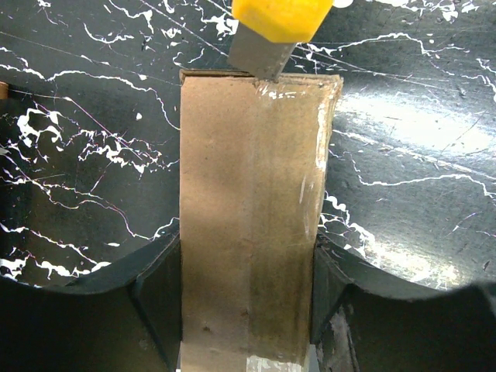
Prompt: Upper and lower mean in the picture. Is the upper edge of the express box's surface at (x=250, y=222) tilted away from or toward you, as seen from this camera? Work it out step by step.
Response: Normal (right, down, forward): [-0.09, 0.18, -0.98]
Result: toward

